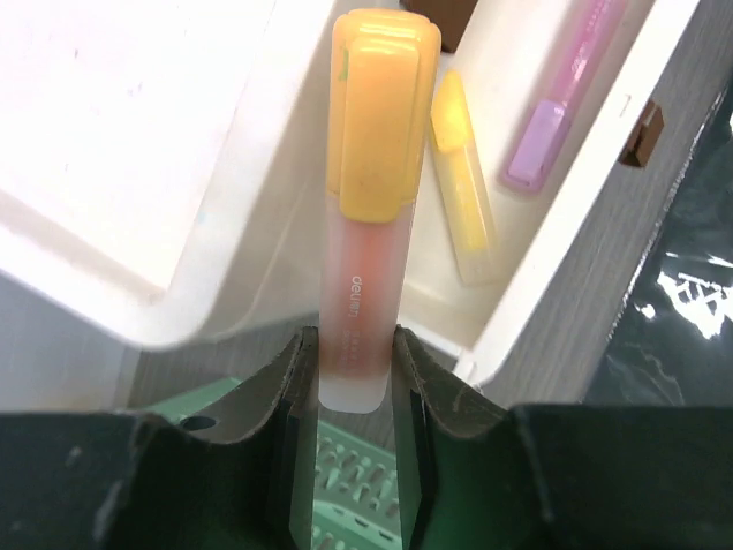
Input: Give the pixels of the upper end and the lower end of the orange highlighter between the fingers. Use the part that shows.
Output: (389, 10) and (346, 411)
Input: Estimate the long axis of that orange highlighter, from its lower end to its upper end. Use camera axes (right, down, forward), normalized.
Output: (0.10, -0.84, -0.53)
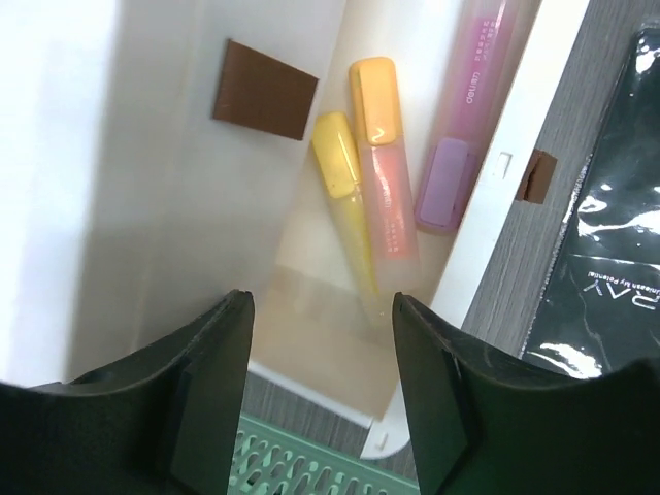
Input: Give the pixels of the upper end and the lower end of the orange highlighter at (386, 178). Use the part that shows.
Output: (370, 58) and (399, 290)
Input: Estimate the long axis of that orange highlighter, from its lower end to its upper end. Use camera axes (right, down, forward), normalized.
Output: (-0.16, -0.96, -0.24)
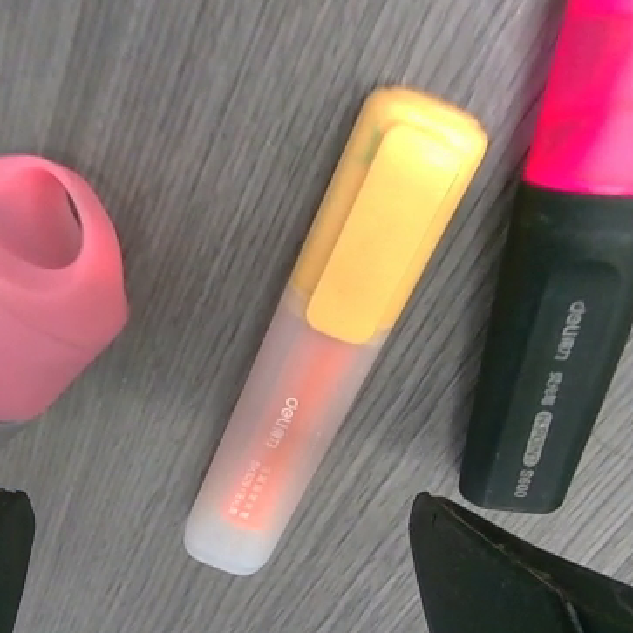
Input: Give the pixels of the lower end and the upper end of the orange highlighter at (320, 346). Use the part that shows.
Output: (216, 570) and (435, 97)
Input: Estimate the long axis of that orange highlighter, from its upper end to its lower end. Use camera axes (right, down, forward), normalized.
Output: (-0.37, 0.84, 0.39)
